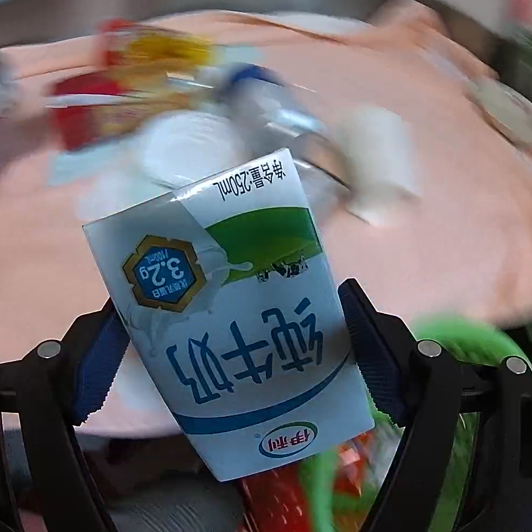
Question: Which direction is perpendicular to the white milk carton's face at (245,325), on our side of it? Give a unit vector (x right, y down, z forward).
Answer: (0.16, 0.17, -0.97)

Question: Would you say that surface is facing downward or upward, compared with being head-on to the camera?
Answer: Down

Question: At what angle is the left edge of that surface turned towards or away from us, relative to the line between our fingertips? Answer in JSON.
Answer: {"direction": "towards", "degrees": 4}

